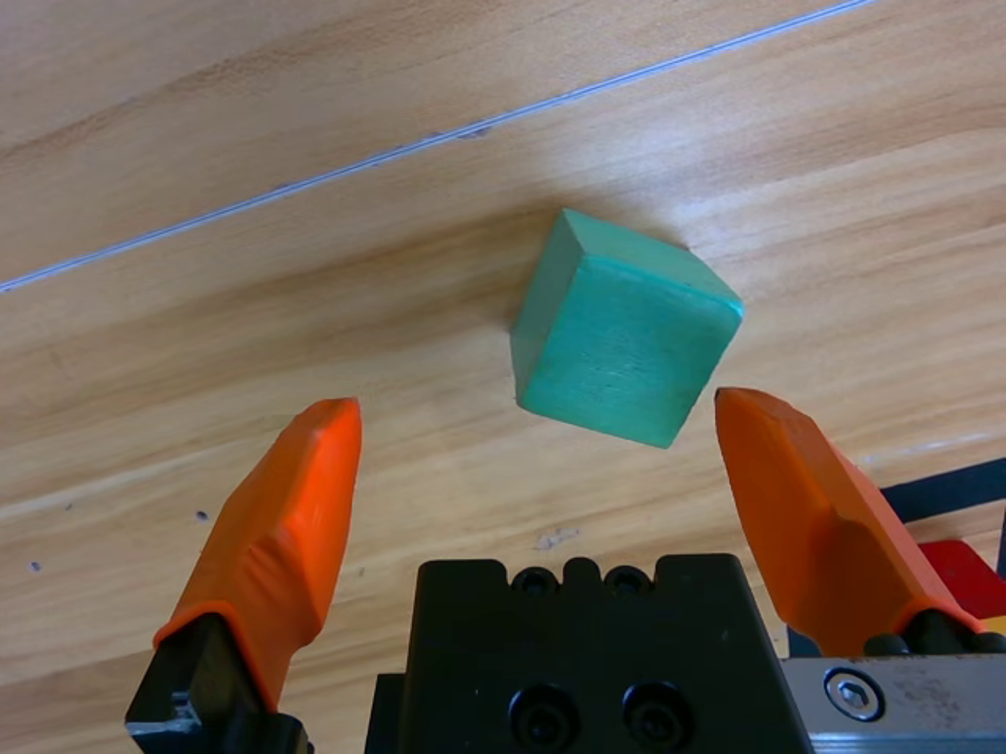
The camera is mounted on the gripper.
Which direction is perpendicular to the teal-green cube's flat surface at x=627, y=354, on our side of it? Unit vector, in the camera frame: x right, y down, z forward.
x=0.02, y=0.48, z=-0.88
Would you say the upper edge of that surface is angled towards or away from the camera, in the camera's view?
towards
